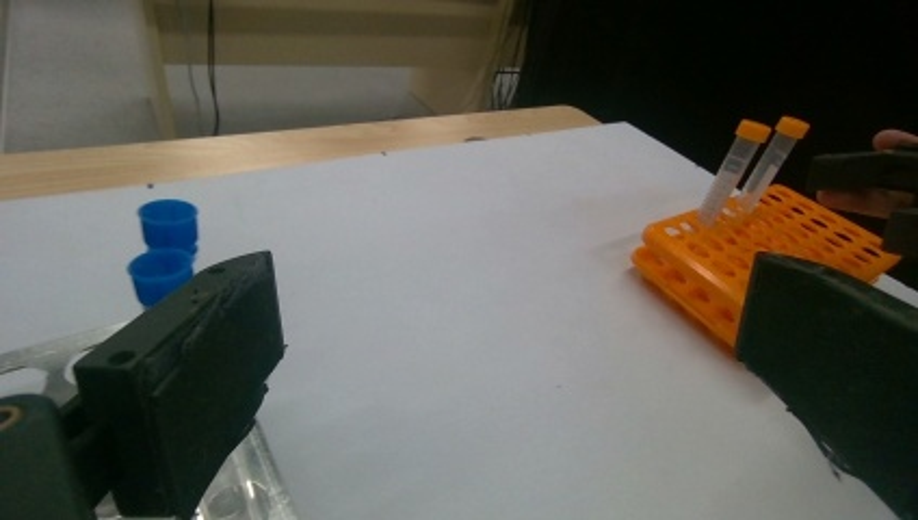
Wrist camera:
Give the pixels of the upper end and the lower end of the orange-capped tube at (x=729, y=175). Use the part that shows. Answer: (x=757, y=122) and (x=703, y=223)
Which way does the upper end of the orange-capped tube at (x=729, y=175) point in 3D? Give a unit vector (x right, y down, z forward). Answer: x=0.23, y=-0.85, z=-0.48
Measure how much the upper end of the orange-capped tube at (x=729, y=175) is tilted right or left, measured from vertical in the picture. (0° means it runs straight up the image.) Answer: Right by 28°
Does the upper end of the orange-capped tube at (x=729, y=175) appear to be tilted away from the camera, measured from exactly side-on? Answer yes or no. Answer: No
